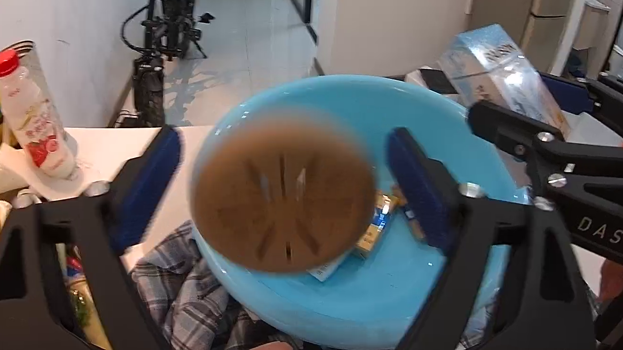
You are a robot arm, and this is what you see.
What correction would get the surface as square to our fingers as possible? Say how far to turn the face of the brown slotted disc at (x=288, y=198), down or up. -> Turn it down by 19°
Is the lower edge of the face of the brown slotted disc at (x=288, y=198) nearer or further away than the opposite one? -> Further away
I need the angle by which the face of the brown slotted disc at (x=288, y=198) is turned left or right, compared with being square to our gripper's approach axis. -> 0°
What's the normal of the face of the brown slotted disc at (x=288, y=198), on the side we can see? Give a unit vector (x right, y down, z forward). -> [0.11, 0.36, -0.93]
